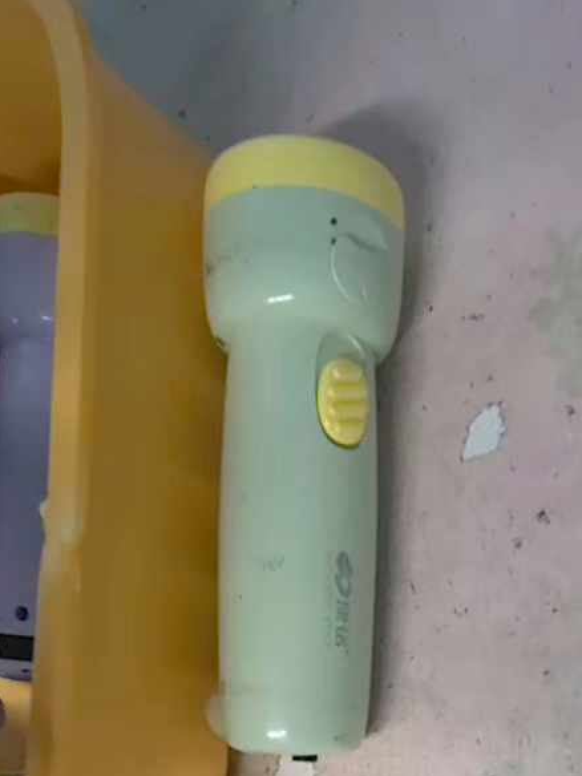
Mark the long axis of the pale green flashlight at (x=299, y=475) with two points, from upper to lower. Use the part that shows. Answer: (x=298, y=135) and (x=300, y=755)
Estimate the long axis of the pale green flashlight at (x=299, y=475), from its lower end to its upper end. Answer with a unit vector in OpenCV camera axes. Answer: (0.02, -0.95, 0.30)
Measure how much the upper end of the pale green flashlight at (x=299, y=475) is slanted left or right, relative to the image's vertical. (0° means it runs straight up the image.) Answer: 0°
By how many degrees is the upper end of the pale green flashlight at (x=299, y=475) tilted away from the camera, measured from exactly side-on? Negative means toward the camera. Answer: 14
